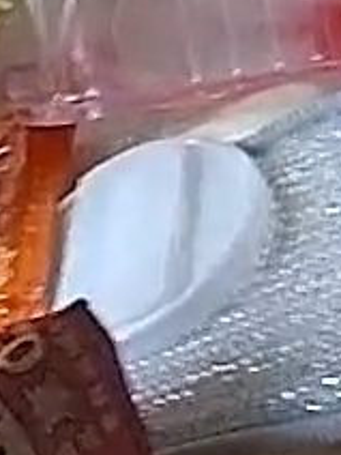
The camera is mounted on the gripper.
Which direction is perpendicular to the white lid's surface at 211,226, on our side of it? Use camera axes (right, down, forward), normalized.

[-0.38, -0.70, -0.60]

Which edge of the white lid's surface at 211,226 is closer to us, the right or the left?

The right edge

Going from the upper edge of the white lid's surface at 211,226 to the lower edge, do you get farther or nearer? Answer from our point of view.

Nearer

